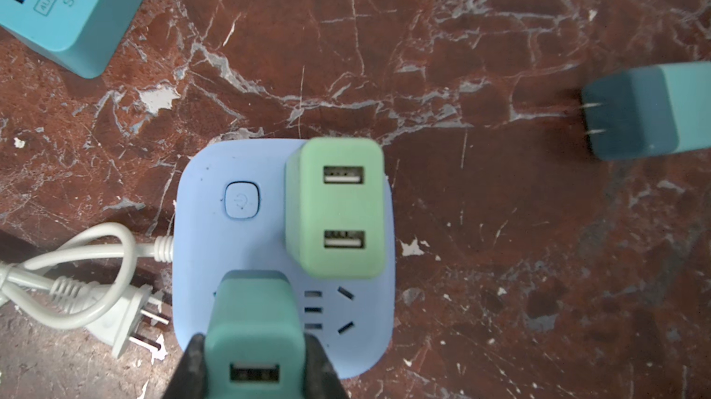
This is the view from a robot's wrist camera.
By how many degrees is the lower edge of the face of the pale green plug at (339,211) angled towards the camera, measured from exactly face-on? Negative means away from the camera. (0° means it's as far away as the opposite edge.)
-2

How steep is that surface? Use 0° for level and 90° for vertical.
2°.

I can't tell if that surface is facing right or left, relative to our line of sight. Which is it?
Right.

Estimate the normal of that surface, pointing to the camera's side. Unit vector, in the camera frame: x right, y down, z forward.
x=0.30, y=0.00, z=-0.96

